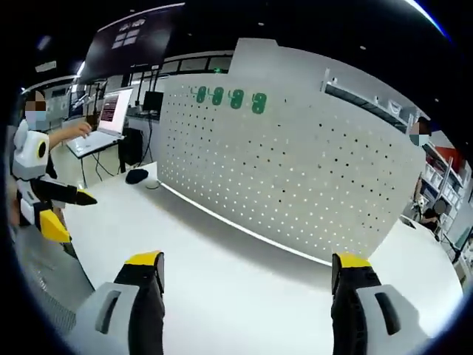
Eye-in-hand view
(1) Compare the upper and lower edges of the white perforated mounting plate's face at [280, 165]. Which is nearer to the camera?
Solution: upper
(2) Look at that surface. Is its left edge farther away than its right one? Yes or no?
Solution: yes
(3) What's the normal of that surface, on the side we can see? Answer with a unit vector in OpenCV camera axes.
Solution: x=-0.45, y=0.29, z=-0.84
